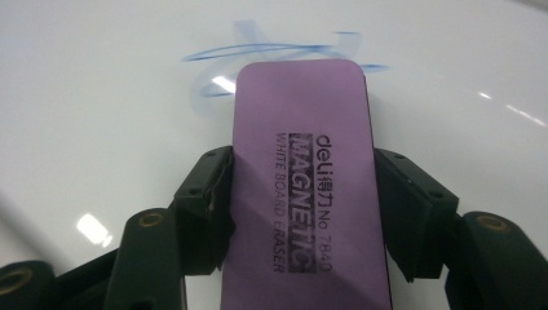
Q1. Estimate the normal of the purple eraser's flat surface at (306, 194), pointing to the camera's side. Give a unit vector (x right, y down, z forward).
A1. [-0.08, -0.26, -0.96]

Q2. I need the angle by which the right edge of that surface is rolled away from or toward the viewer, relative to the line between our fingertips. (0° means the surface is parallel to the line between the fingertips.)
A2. Toward the viewer by 5°.

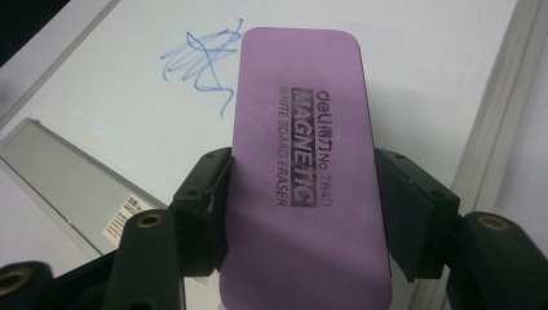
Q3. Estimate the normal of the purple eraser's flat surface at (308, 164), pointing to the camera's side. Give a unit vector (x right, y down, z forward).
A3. [-0.03, -0.39, -0.92]

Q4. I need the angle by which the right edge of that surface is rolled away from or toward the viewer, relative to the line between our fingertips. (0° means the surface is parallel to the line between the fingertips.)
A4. Toward the viewer by 2°.

